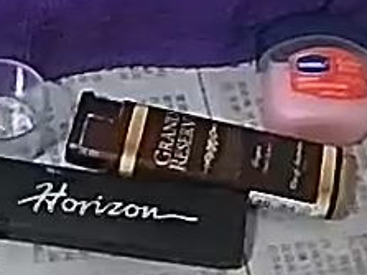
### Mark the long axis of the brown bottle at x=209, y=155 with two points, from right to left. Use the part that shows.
x=351, y=185 and x=68, y=124

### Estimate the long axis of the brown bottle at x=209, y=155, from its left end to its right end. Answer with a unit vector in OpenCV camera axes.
x=0.98, y=0.22, z=0.03

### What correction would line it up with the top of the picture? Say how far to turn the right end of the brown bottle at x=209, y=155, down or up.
turn it 12 degrees up

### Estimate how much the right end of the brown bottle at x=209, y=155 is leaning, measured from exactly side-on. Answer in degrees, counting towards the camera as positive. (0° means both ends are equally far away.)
-3

